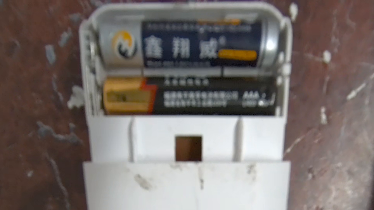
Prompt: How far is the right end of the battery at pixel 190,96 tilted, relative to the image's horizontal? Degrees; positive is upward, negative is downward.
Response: -1

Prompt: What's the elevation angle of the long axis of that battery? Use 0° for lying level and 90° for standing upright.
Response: 2°.

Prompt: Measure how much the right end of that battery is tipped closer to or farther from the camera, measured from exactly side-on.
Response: Closer to the camera by 1°.

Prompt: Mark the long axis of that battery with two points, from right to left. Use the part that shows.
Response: 276,98 and 102,94

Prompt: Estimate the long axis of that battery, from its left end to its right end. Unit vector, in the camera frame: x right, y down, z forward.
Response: [1.00, 0.01, -0.02]

